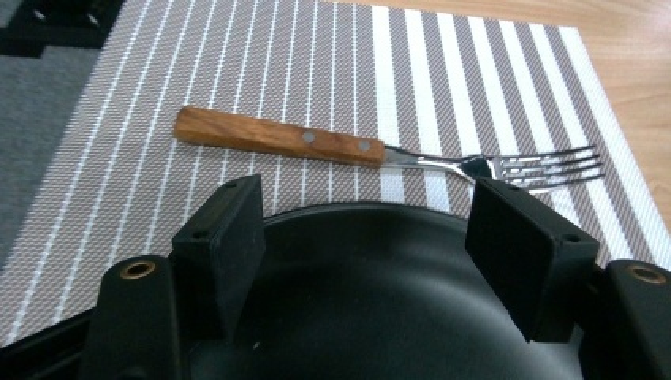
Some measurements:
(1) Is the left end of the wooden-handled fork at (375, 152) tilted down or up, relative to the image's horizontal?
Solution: Up.
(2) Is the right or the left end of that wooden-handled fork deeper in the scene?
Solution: Right.
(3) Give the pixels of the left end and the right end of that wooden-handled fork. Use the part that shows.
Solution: (175, 123) and (600, 186)
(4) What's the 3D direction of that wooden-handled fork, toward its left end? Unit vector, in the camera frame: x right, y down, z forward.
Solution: (-0.98, -0.12, -0.15)
